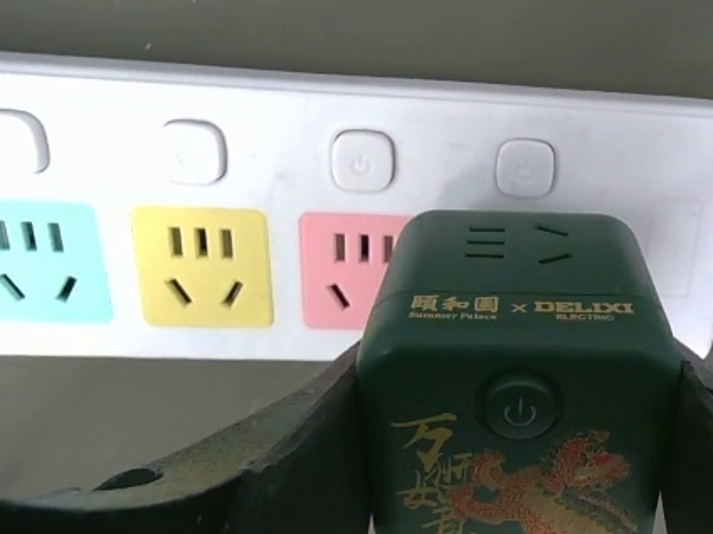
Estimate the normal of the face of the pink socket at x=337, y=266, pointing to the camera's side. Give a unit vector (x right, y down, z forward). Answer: x=-0.10, y=0.34, z=-0.93
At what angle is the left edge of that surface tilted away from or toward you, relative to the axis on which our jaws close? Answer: Toward by 8°
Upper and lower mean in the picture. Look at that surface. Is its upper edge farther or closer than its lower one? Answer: Closer
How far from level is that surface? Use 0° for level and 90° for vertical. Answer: 3°
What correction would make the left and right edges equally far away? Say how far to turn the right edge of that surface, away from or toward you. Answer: Turn it away from me by 8°
